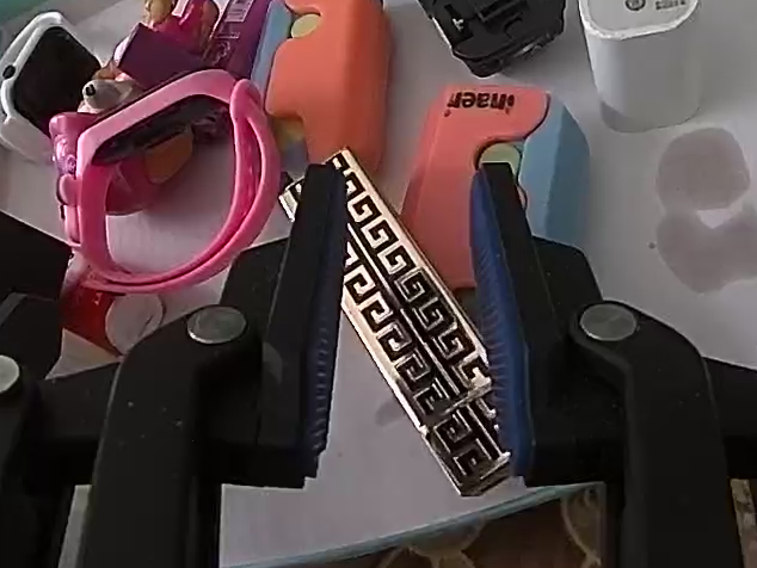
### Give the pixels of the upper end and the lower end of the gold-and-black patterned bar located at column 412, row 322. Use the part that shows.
column 339, row 151 and column 490, row 489

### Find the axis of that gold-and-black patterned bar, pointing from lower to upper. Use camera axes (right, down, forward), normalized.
(-0.34, -0.84, 0.41)

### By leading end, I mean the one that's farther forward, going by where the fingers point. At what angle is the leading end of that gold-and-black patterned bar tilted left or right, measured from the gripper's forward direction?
23° left.

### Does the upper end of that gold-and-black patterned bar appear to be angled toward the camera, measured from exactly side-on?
No.

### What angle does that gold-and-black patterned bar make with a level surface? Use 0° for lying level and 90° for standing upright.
0°.

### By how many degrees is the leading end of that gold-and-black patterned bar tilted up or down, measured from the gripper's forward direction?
27° up.

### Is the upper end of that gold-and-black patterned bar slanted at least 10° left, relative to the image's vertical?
Yes.

